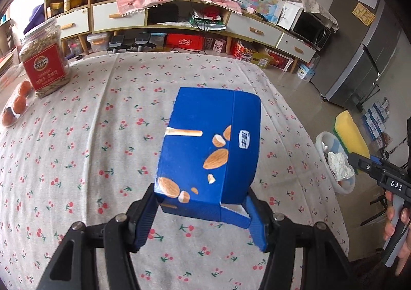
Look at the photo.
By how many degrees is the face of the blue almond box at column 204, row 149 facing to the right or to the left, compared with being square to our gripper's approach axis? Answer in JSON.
{"direction": "left", "degrees": 14}

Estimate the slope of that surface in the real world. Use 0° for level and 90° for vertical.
24 degrees

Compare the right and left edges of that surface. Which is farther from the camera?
left

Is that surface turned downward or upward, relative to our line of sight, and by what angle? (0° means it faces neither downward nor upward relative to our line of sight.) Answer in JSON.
{"direction": "up", "degrees": 22}

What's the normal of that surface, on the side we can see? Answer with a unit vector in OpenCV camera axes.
(-0.13, -0.39, -0.91)

